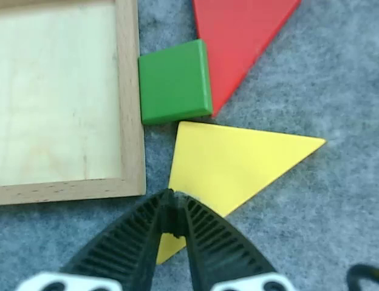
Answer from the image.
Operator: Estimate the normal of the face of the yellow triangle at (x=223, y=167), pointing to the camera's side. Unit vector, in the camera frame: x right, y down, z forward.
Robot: (-0.23, -0.11, -0.97)
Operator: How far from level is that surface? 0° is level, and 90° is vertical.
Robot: 8 deg
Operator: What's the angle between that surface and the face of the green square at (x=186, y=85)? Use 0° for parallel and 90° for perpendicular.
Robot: 10 deg
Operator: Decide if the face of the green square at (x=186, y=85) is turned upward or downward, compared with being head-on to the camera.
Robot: Up
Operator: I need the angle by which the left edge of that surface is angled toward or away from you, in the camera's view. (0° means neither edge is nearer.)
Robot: 25 deg away
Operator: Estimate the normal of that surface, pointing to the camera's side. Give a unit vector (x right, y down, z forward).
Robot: (-0.39, -0.11, -0.91)
